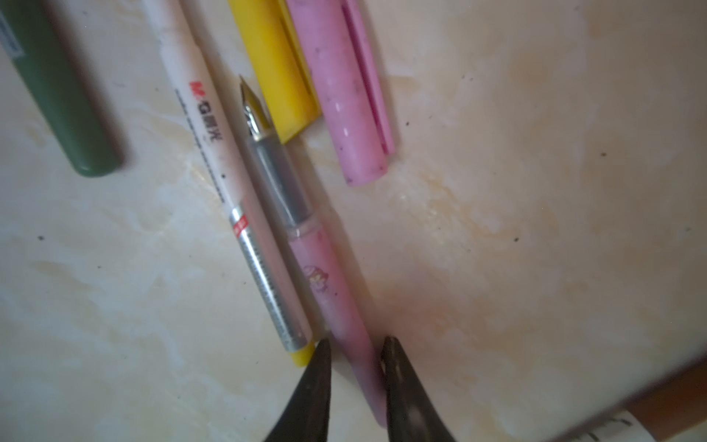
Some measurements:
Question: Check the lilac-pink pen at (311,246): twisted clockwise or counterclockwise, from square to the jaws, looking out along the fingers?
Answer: Counterclockwise

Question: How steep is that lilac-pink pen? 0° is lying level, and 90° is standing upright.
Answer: 0°

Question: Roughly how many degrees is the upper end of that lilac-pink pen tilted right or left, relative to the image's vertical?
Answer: Left by 24°

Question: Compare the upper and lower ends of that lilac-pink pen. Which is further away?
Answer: Lower

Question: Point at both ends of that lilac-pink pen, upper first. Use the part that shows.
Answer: (237,81) and (391,421)

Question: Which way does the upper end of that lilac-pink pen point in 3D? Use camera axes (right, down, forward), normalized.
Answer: (-0.38, -0.89, -0.27)

